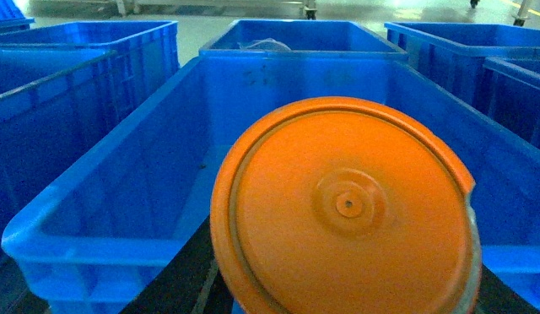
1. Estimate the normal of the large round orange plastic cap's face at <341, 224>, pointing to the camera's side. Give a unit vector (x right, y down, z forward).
x=-0.02, y=-0.12, z=-0.99
